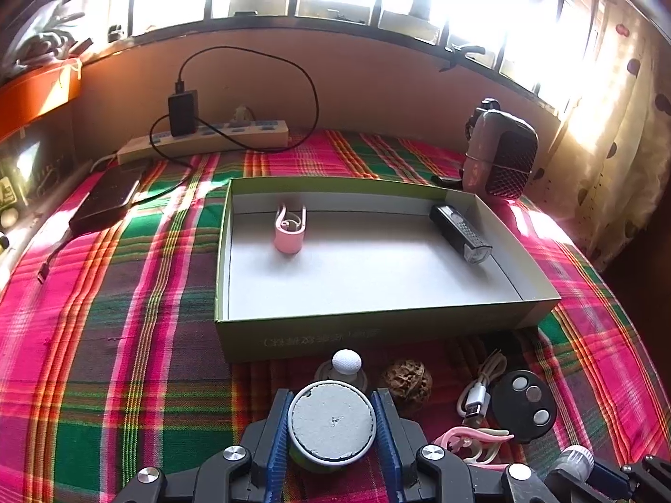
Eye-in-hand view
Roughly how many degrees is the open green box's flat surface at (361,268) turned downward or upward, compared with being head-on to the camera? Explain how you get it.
Normal (right, down, forward): x=0.15, y=-0.76, z=-0.63
Result: up by 48 degrees
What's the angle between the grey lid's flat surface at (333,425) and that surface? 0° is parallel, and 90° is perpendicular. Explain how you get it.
Normal (right, down, forward): x=0.12, y=-0.75, z=-0.65
Other normal: x=0.15, y=-0.76, z=-0.63
Result: 2 degrees
